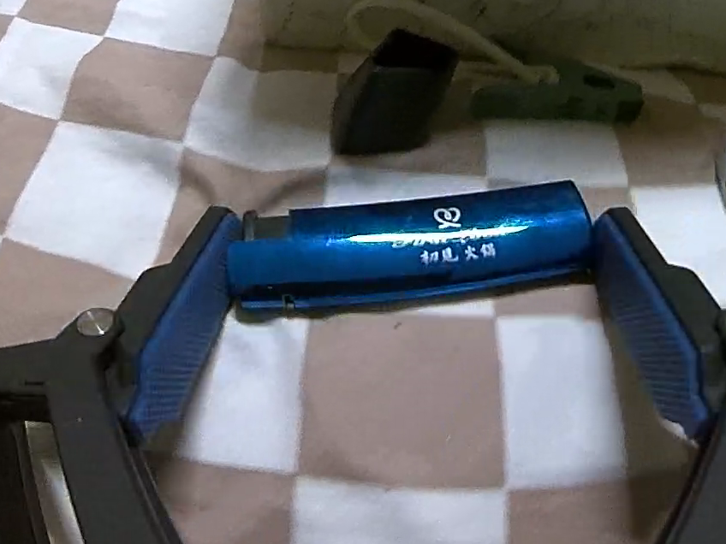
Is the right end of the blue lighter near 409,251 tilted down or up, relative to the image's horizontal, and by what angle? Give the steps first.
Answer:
Ends: right 590,222; left 226,266
Result: 7° up
